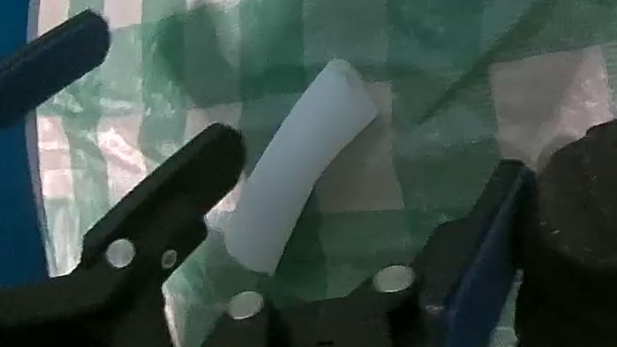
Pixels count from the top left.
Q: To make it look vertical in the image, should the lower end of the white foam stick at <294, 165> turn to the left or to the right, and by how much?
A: Turn it 31 deg to the right.
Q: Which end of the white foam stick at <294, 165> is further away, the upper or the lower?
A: The lower end.
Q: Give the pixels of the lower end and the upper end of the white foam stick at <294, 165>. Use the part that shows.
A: <239, 262> and <356, 71>
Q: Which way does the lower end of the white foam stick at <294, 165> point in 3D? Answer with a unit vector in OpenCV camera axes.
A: [-0.51, 0.72, 0.47]
